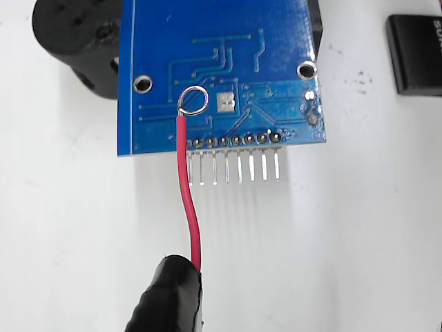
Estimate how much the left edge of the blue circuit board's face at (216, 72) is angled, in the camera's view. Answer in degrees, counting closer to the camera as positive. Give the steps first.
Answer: Normal (right, down, forward): x=-0.10, y=-0.19, z=-0.98
Result: -7
